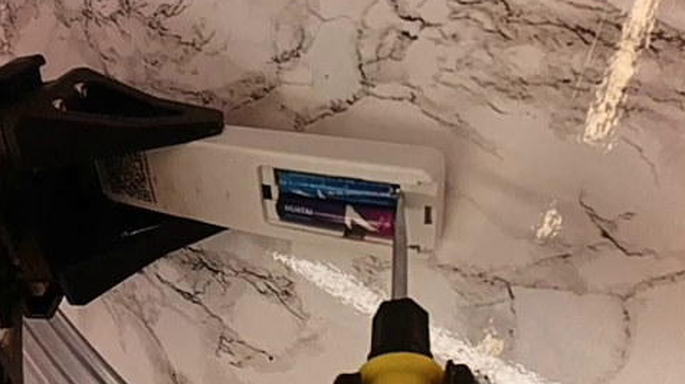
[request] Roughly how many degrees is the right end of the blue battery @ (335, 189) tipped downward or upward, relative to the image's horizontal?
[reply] 8° down.
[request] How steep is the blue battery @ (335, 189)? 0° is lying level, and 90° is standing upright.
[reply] 9°.
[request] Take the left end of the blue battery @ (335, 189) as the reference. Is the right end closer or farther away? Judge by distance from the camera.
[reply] Closer.
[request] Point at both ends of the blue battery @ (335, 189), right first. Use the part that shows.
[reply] (396, 196) and (274, 180)
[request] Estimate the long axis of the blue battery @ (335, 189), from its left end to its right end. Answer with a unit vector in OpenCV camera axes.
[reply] [0.95, 0.12, -0.30]
